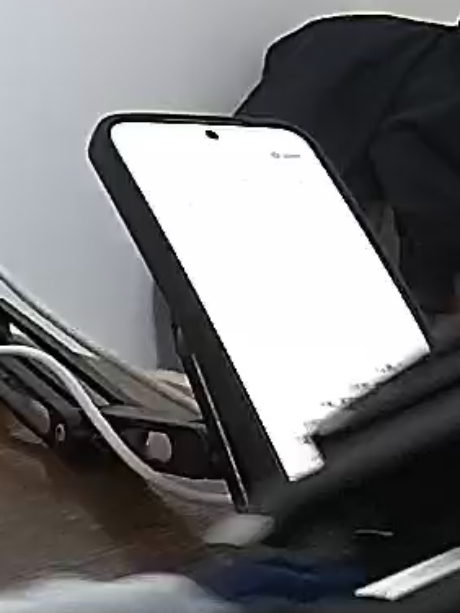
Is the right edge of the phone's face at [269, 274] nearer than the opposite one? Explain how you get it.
Normal (right, down, forward): (0.45, -0.61, -0.65)
Result: no

